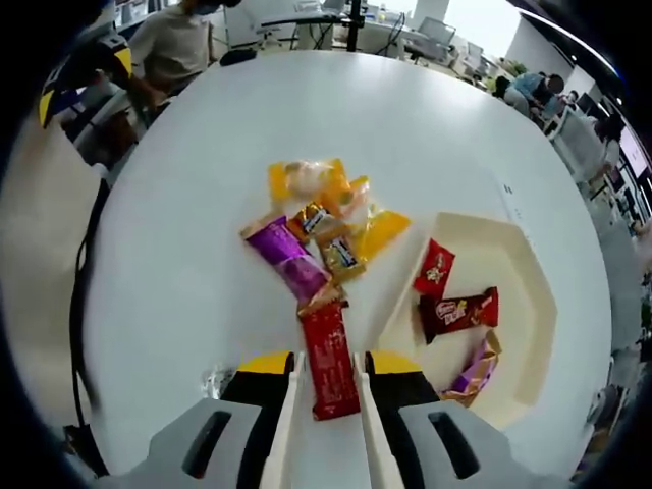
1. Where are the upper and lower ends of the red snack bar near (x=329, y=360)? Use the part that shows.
(x=319, y=302) and (x=341, y=417)
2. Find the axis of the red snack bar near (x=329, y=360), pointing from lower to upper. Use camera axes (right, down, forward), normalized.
(-0.17, -0.92, 0.36)
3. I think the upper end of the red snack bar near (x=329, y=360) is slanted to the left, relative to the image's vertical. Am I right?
Yes.
